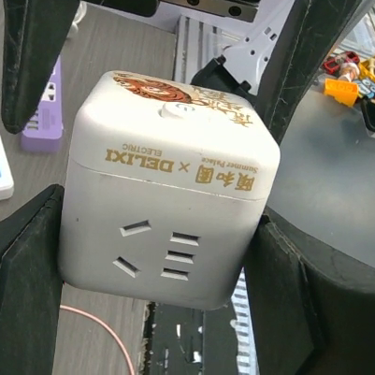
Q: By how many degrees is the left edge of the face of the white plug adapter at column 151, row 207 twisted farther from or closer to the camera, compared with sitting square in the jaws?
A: 0 deg
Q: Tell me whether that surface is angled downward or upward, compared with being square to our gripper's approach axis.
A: upward
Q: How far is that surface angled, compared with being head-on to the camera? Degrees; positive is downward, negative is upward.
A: 31
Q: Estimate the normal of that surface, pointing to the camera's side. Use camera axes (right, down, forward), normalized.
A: (0.05, 0.47, -0.88)
